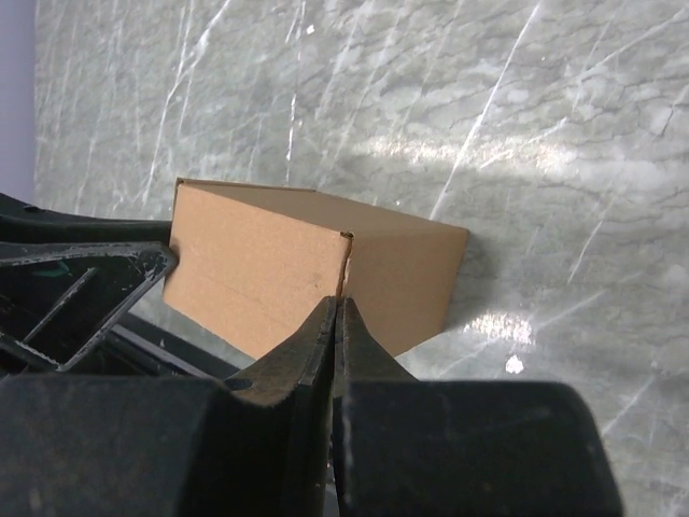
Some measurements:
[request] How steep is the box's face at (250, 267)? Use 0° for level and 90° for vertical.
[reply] 2°.
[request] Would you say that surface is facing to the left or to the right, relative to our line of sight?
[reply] To the left.
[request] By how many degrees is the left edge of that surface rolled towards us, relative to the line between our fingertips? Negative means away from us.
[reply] -36
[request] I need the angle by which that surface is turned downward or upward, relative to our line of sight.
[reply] Downward by 4°.
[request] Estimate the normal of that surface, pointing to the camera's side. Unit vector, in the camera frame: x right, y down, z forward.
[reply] (-0.61, 0.03, -0.79)
